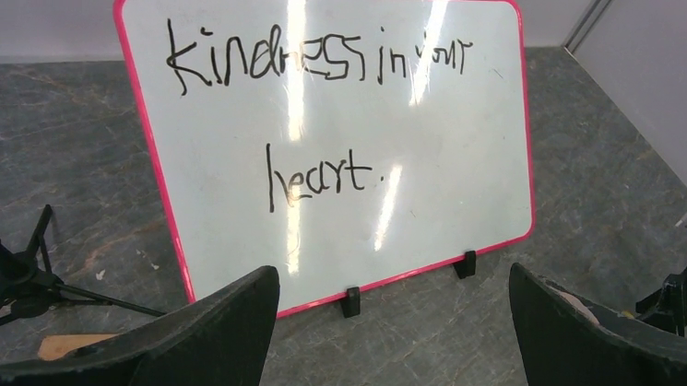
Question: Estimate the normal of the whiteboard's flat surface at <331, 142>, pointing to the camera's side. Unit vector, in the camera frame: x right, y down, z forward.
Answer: [0.33, 0.06, -0.94]

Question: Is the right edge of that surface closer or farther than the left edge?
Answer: farther

